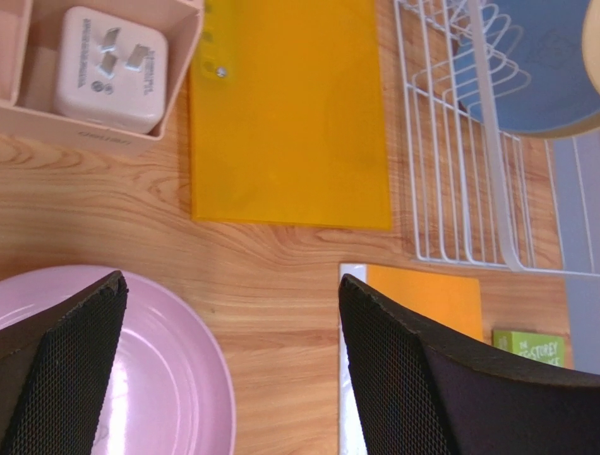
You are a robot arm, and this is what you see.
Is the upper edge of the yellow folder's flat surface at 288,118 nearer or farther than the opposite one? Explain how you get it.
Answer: Normal (right, down, forward): (0.71, -0.10, -0.69)
Result: farther
